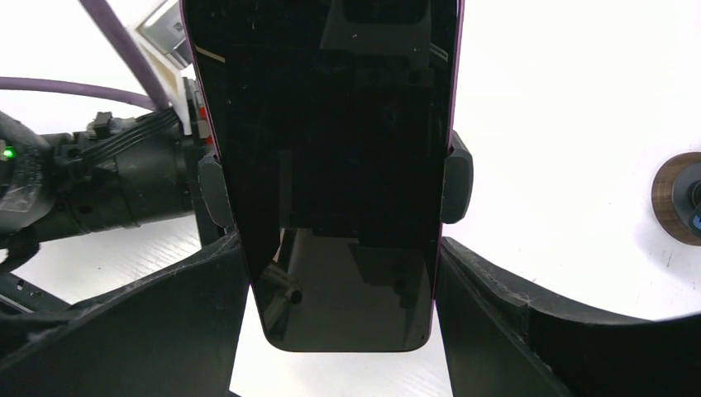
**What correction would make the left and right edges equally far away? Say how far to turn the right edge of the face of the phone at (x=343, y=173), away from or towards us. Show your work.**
Normal (right, down, forward): x=-0.03, y=0.52, z=-0.85
Result: turn it away from us by 3°

